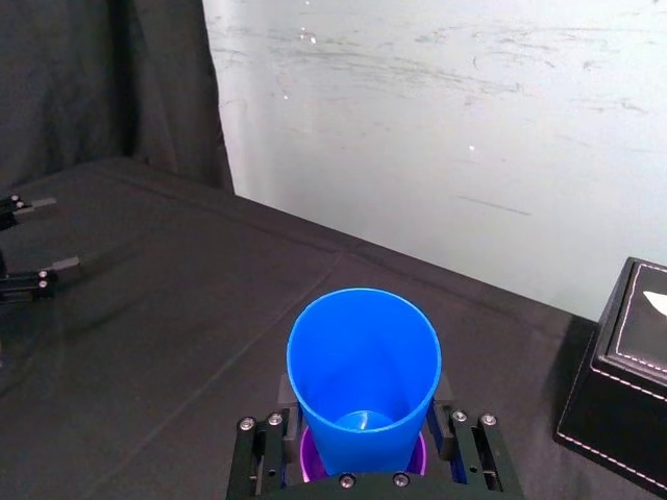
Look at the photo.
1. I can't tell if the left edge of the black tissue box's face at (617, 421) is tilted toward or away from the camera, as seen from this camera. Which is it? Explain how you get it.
Normal (right, down, forward): [-0.61, 0.48, -0.63]
Result: Away.
